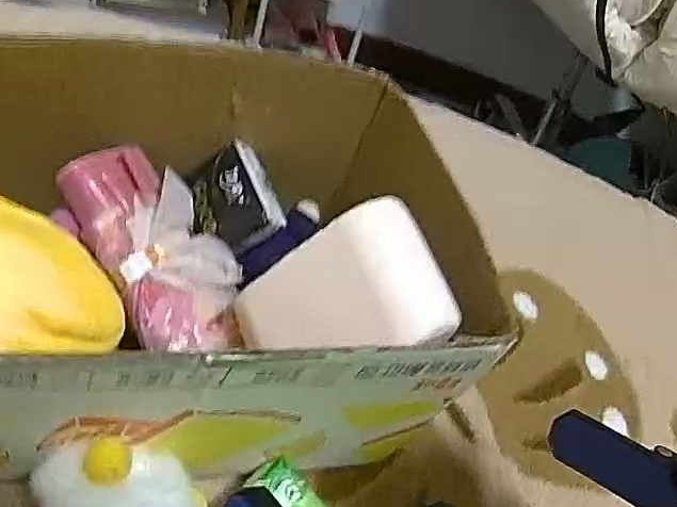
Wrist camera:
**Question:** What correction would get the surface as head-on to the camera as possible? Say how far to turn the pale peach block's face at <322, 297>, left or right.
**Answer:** turn it right by 30 degrees

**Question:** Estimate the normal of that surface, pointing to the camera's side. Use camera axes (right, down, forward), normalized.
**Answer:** (-0.48, -0.03, -0.88)

